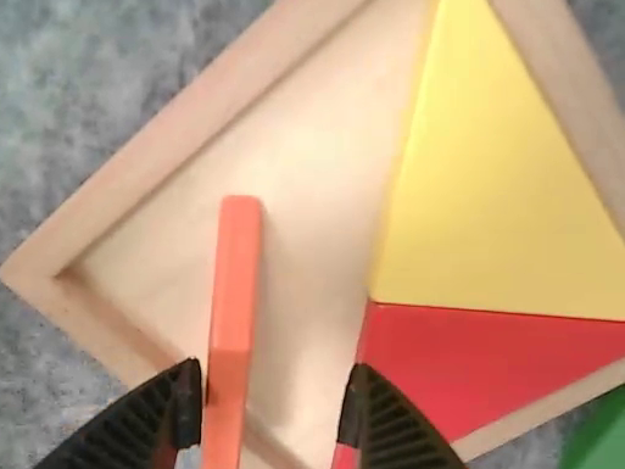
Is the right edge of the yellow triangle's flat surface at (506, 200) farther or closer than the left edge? farther
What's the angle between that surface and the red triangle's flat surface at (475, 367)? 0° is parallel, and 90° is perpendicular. 2°
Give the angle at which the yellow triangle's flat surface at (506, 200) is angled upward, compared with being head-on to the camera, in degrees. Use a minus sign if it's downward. -21
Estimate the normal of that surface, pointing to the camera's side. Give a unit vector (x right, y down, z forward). x=0.09, y=0.37, z=-0.92
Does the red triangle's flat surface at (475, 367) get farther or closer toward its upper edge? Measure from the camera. closer
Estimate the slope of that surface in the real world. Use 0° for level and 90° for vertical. 1°
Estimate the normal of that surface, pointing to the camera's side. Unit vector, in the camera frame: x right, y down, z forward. x=0.07, y=0.39, z=-0.92
